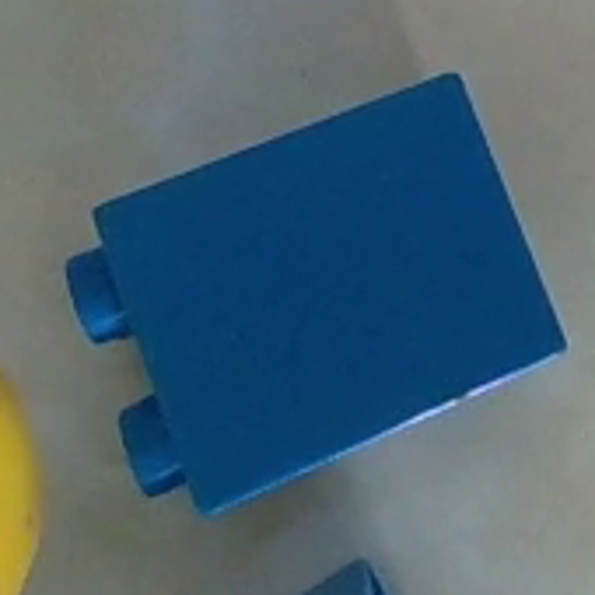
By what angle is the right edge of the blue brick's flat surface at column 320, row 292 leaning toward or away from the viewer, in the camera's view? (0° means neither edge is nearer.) 1 degree toward
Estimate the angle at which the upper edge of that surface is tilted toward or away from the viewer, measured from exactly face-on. 1 degree away
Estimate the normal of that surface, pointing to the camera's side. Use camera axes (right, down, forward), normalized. x=-0.03, y=-0.02, z=-1.00
